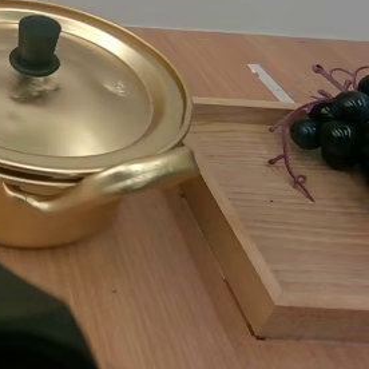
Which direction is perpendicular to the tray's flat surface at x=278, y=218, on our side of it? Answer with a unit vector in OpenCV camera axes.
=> x=0.32, y=-0.71, z=-0.62
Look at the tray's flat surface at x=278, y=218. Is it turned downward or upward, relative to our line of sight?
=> upward
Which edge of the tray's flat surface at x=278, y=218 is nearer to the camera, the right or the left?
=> the left edge
